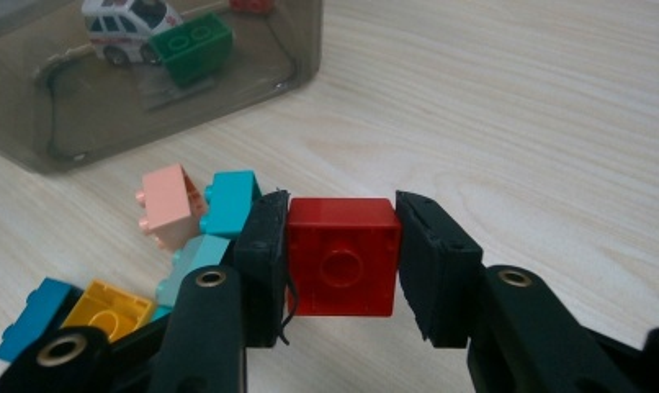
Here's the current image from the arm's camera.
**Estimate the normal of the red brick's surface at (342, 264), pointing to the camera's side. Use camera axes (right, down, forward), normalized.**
x=0.02, y=0.29, z=-0.96

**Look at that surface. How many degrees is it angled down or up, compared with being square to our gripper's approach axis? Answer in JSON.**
{"direction": "up", "degrees": 1}

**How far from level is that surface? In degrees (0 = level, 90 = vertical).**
48°.

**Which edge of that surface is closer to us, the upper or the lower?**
The upper edge.

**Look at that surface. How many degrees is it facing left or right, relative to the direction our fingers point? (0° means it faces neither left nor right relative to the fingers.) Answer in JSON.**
{"direction": "left", "degrees": 2}

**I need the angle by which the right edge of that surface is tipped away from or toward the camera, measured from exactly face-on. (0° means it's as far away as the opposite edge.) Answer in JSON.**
{"direction": "away", "degrees": 3}

